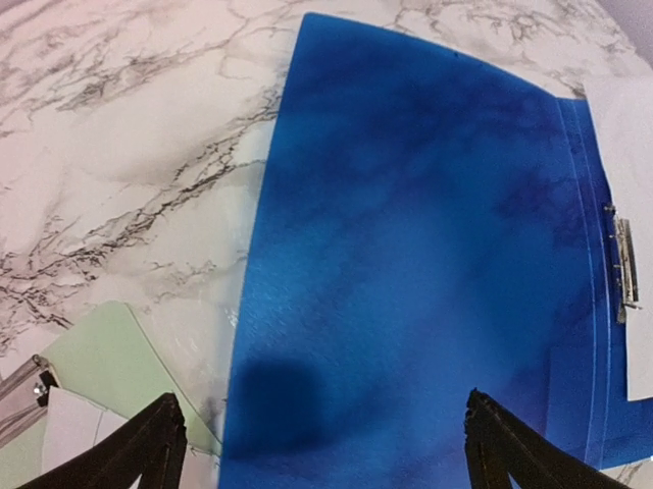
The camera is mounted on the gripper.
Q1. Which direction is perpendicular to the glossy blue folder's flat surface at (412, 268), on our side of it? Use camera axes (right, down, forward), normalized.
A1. [0.14, -0.29, -0.95]

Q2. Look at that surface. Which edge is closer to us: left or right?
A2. The left edge.

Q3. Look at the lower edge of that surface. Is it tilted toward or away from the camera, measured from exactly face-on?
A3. Toward.

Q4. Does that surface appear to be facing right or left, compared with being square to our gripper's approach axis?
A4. Right.

